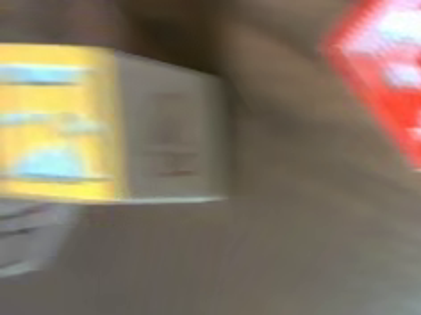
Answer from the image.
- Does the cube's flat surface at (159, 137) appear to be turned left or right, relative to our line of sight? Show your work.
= Normal (right, down, forward): (0.74, 0.01, -0.68)
Result: right
